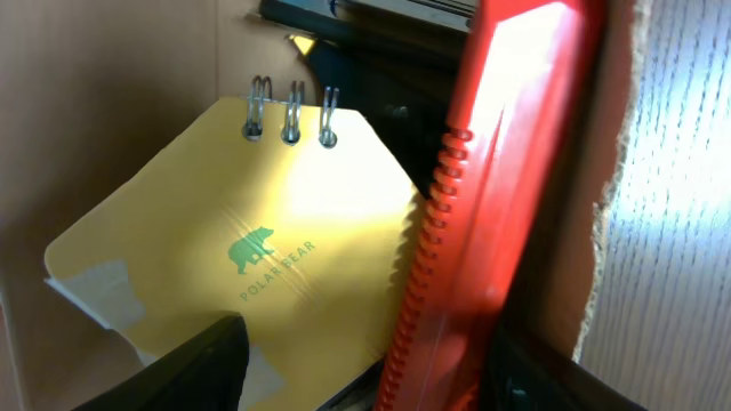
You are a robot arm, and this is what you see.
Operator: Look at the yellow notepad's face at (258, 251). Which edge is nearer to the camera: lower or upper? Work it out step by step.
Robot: Normal (right, down, forward): (0.03, 0.17, -0.99)
Result: Upper.
